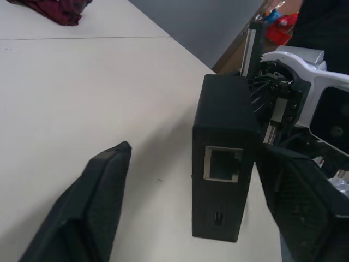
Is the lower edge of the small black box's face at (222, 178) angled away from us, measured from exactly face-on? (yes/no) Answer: yes
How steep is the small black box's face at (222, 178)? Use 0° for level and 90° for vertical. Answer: 85°
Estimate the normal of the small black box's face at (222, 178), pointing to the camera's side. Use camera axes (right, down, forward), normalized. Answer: [-0.15, 0.45, -0.88]
